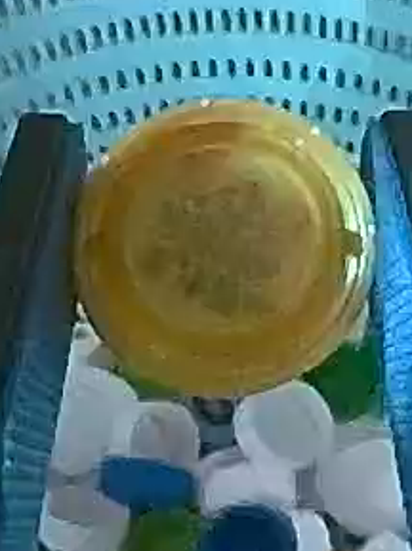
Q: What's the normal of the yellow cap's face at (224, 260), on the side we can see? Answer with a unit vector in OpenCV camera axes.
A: [-0.03, 0.15, -0.99]
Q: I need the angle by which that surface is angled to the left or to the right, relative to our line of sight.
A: 1 degree to the left
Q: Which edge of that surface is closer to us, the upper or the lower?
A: the upper edge
